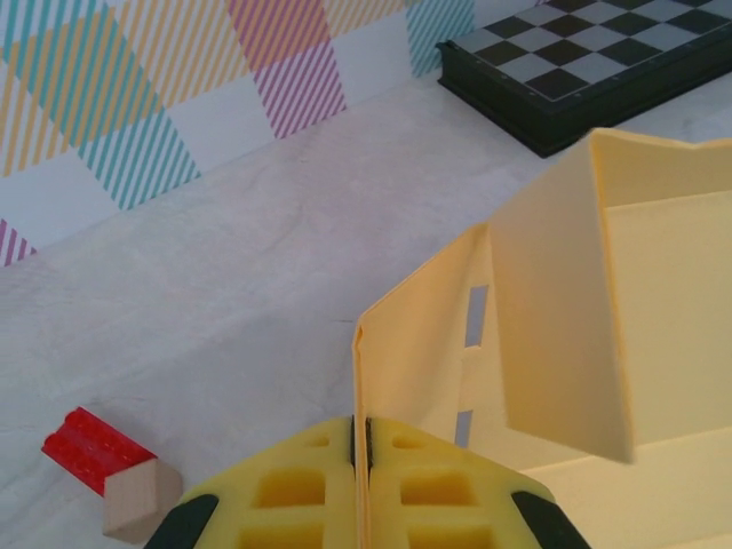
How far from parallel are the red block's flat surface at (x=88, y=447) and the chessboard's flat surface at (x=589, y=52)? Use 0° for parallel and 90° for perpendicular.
3°
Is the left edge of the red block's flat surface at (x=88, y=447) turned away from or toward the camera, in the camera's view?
away
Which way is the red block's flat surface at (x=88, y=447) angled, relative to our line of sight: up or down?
up
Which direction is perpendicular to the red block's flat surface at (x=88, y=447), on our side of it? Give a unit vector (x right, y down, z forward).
x=-0.12, y=-0.64, z=-0.76
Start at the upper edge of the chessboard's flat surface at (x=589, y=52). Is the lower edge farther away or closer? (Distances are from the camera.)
closer
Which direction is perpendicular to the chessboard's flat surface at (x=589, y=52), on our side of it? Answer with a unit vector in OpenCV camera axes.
x=-0.17, y=-0.62, z=-0.76
